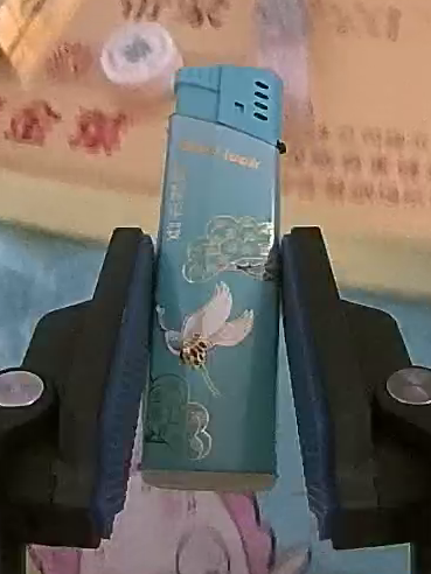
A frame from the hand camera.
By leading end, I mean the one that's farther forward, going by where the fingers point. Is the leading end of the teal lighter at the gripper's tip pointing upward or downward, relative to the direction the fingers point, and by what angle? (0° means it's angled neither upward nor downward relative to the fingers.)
Upward by 39 deg
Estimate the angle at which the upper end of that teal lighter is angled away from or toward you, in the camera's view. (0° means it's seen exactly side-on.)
Away from me by 20 deg
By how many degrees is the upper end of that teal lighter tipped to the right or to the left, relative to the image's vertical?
To the right by 3 deg
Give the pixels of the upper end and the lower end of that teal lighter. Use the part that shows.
(226, 66) and (206, 490)
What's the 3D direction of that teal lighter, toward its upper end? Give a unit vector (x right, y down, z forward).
(0.05, -0.95, 0.31)
